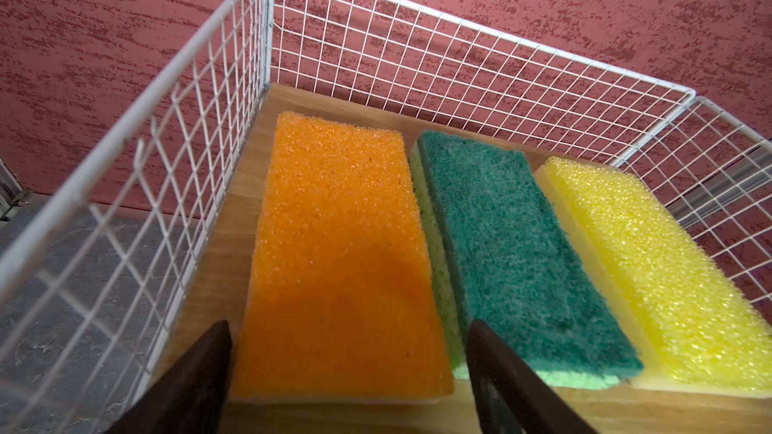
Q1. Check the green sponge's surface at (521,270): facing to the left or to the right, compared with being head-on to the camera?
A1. To the right.

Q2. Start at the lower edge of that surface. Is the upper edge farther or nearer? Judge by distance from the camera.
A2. Farther.

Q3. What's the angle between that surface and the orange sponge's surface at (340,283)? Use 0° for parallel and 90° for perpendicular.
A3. 2°.

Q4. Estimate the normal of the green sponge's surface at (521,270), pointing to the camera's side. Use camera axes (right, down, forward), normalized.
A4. (0.33, -0.57, -0.75)

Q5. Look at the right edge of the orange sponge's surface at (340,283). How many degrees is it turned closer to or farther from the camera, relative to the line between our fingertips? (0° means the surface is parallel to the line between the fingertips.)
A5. Farther from the camera by 14°.

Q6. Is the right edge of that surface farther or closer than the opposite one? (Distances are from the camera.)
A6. Farther.

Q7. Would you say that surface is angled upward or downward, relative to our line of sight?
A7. Upward.

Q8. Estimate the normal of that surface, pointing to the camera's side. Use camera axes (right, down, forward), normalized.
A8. (0.35, -0.55, -0.76)

